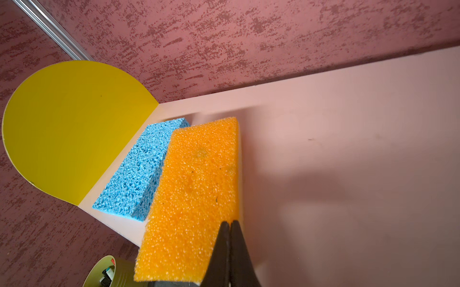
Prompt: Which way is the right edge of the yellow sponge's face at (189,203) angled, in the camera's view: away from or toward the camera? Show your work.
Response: Normal (right, down, forward): (-0.23, -0.65, -0.72)
Result: Toward the camera.

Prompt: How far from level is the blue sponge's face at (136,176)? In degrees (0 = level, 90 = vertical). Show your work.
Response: Normal (right, down, forward): (-0.41, -0.61, -0.68)
Up: (-0.40, -0.61, -0.68)
Result: 0°.

